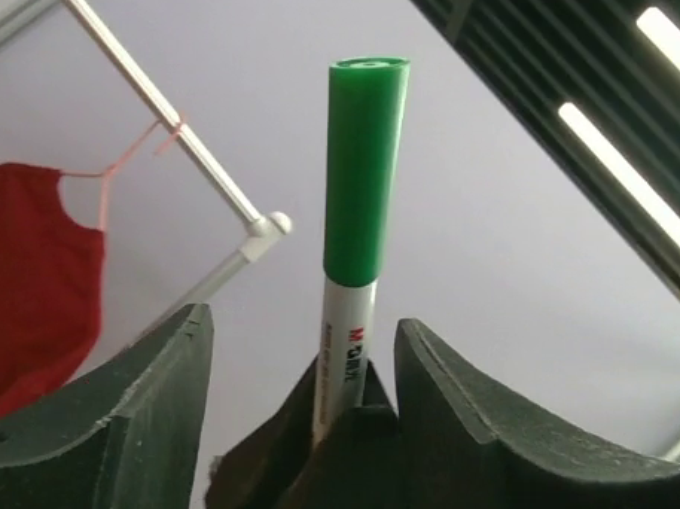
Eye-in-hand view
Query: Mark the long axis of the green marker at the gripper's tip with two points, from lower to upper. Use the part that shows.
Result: (333,444) and (372,56)
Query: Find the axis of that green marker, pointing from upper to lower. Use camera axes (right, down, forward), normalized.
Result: [-0.07, 0.79, 0.61]
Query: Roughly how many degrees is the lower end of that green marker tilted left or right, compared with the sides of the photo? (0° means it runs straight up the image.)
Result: left by 6 degrees
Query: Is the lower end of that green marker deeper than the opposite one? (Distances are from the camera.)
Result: yep
